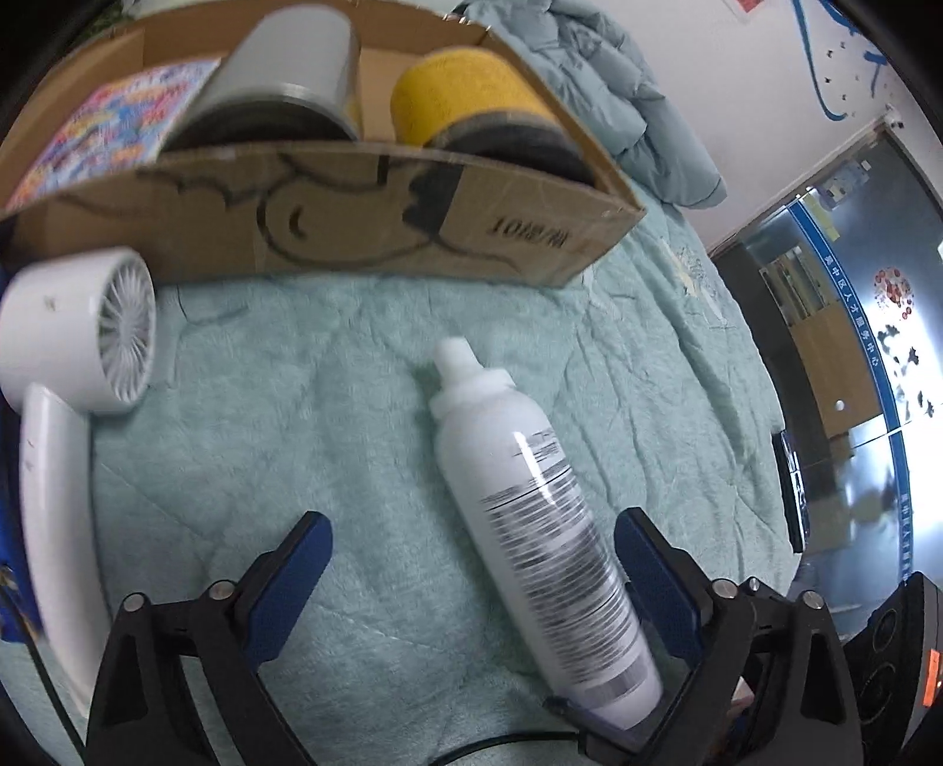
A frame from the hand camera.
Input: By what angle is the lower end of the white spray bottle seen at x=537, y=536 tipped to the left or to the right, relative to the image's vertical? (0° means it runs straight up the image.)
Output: Right by 25 deg
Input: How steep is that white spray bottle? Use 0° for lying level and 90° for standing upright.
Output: 4 deg
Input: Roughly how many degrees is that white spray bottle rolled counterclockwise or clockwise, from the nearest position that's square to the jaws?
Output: CCW by 28 deg
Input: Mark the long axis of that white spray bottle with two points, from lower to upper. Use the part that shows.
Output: x=625, y=729 and x=445, y=339
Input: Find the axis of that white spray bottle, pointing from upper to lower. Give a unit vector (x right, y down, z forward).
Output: (0.41, 0.86, -0.31)
